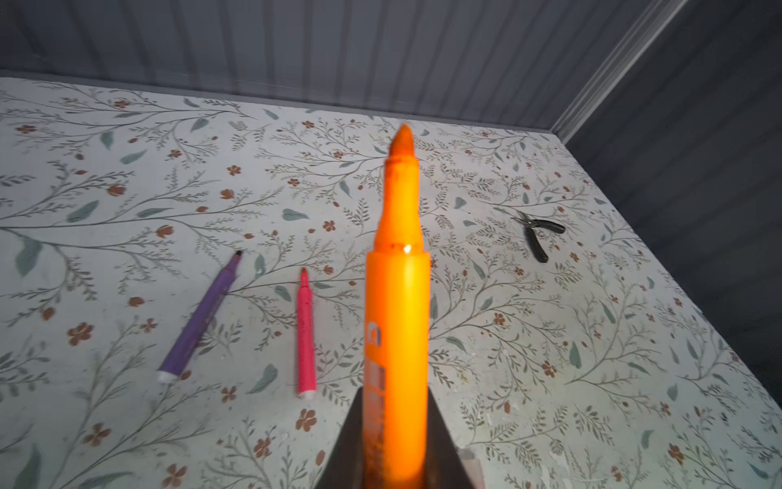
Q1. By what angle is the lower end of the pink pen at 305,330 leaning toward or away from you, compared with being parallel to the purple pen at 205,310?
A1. 0 degrees

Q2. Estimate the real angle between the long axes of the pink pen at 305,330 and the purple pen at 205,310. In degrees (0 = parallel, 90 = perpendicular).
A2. 22 degrees

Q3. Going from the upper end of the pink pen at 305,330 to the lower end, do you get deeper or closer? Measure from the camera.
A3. Closer

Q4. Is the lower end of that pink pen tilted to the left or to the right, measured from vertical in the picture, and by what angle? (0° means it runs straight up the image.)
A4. To the right by 1 degree

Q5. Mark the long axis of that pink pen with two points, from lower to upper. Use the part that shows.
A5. 307,400 and 303,268

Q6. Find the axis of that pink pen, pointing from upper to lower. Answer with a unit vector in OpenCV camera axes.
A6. [0.19, 0.82, -0.53]

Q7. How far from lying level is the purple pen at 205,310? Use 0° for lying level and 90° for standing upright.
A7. 2 degrees

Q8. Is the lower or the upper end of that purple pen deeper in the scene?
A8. The upper end

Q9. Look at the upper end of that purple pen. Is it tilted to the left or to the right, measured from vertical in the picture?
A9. To the right

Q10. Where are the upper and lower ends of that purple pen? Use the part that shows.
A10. 241,251 and 161,382

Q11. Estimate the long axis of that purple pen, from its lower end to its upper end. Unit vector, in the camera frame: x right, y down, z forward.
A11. [0.17, -0.76, 0.63]

